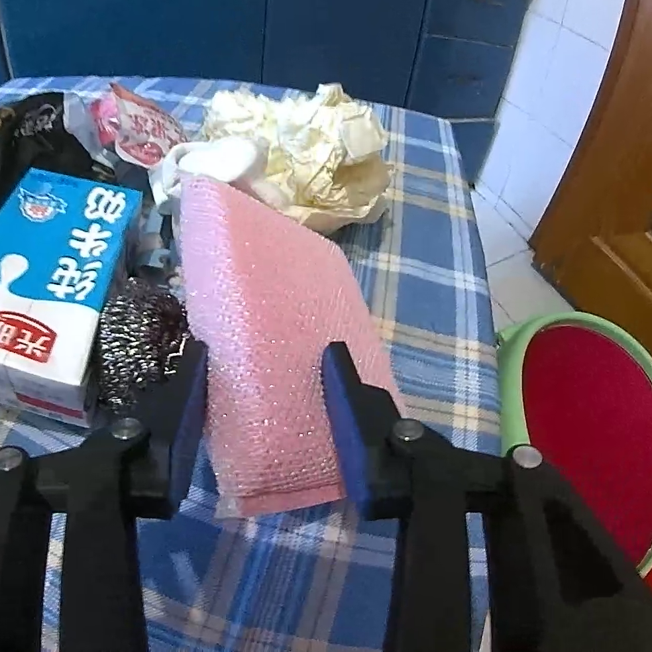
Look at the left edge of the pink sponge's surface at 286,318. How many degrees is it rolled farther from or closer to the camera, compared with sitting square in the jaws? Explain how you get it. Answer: Normal (right, down, forward): (0.66, -0.50, -0.56)
Line between the fingertips: (0.99, -0.01, 0.16)
Result: 35° closer to the camera.
